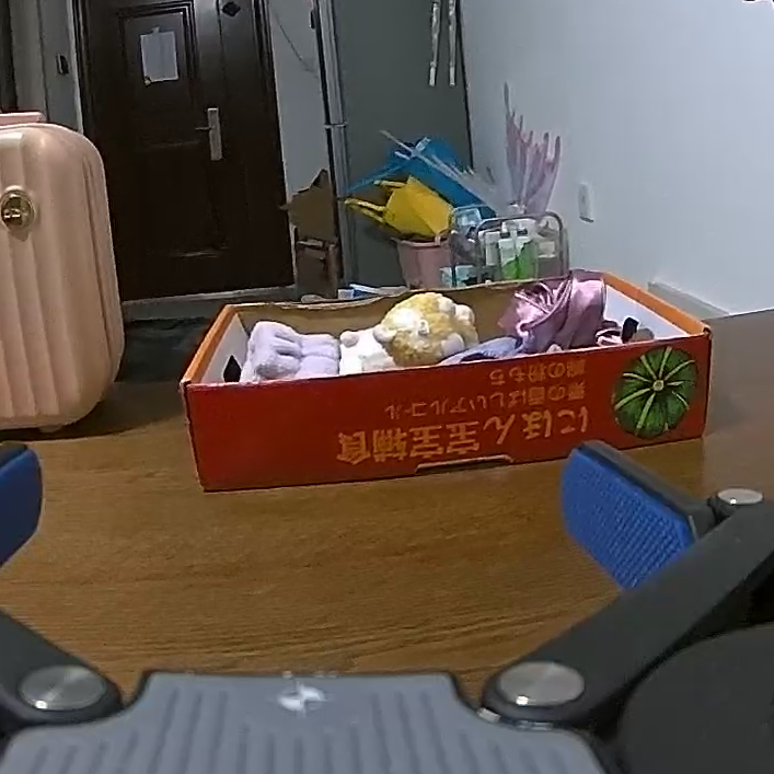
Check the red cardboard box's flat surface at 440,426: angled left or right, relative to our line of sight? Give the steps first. Normal (right, down, forward): x=0.07, y=0.35, z=-0.94
Result: right
